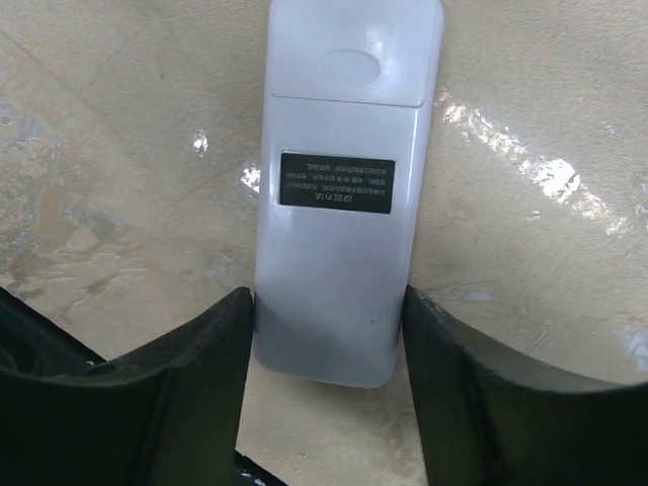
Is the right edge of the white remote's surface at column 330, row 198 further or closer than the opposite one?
Closer.

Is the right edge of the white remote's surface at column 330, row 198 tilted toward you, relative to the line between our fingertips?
Yes.

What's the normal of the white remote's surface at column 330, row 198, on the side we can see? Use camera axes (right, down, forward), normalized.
(-0.16, 0.21, -0.97)

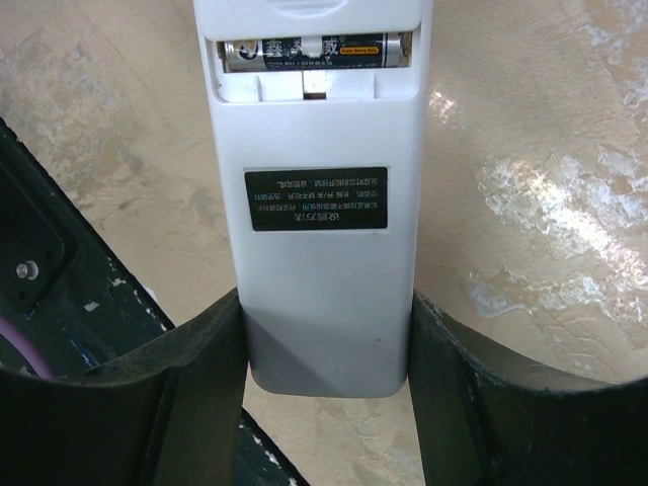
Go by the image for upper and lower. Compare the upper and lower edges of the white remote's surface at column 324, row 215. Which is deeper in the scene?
Lower.

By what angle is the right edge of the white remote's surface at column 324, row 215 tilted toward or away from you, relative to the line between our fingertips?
3° toward.

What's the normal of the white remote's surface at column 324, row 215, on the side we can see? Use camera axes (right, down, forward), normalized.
(-0.08, 0.40, -0.91)

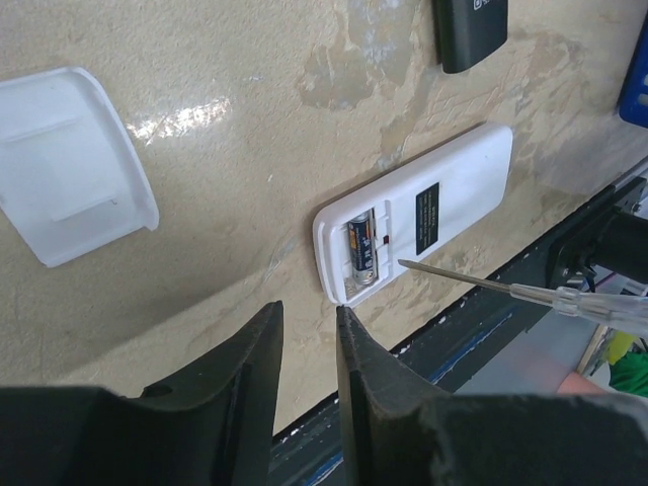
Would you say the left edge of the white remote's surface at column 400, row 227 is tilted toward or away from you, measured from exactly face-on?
Toward.

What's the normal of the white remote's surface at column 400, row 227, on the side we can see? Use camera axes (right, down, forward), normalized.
(0.50, 0.43, -0.75)

